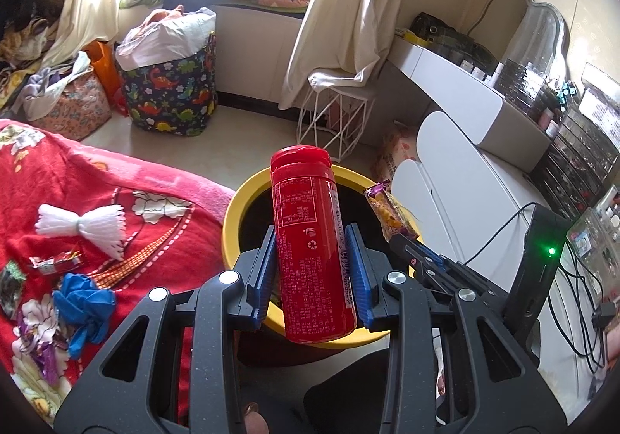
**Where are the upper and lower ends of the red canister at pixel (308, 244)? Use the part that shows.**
(296, 145) and (322, 342)

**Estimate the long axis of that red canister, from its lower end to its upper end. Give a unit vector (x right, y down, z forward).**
[-0.12, -0.96, 0.23]

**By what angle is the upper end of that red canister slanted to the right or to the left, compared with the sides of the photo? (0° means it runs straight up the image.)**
left by 7°

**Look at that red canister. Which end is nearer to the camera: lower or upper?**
lower

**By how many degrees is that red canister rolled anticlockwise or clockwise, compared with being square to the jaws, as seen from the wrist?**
anticlockwise by 9°

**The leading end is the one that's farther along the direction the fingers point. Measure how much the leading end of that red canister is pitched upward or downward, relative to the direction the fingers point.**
up by 51°

